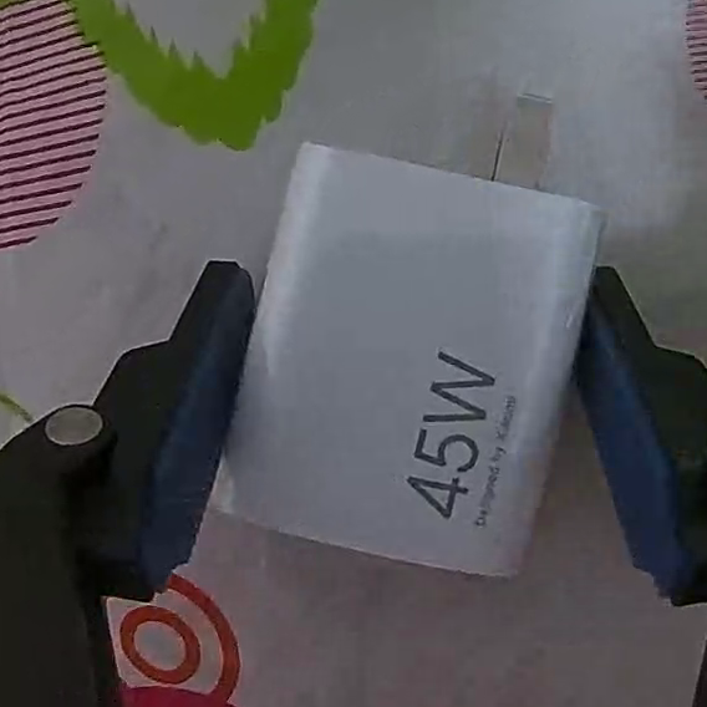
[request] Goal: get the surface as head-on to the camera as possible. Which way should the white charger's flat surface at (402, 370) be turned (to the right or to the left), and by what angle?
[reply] Turn it to the right by 3 degrees.
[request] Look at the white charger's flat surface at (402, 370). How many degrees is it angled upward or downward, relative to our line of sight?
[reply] Downward by 2 degrees.
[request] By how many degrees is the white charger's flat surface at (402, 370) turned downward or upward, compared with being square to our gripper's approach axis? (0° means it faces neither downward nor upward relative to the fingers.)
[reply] Upward by 35 degrees.
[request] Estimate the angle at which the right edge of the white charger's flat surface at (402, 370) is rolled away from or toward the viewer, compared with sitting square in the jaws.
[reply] Toward the viewer by 3 degrees.
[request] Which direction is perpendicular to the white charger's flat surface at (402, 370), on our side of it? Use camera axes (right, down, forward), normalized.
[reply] [-0.11, 0.01, -0.99]
